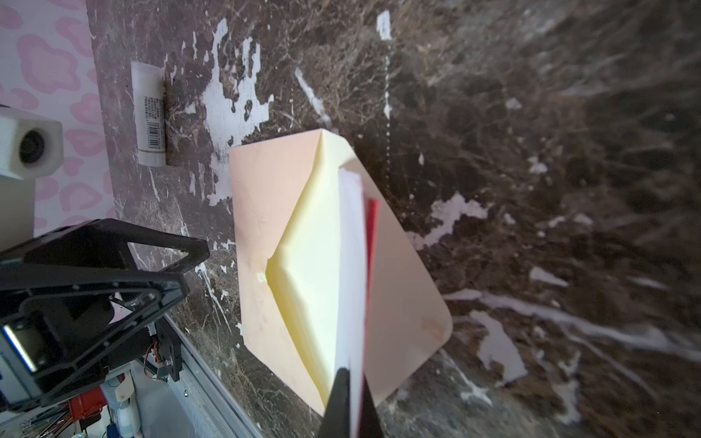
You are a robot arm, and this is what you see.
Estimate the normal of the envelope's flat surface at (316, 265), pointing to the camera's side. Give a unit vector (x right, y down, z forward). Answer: [-0.62, 0.14, -0.77]
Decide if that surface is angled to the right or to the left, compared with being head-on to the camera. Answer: left
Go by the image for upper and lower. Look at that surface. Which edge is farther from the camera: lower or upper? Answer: lower
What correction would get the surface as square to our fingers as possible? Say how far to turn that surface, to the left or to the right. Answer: turn it 41° right
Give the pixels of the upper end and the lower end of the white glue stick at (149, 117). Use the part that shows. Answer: (145, 63) and (152, 166)
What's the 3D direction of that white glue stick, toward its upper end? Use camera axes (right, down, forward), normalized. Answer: [0.18, -0.93, -0.32]
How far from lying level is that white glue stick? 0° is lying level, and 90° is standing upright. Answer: 1°
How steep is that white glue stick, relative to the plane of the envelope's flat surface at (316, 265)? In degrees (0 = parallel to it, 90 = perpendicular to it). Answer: 0°
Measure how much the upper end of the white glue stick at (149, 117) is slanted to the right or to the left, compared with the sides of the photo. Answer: 4° left
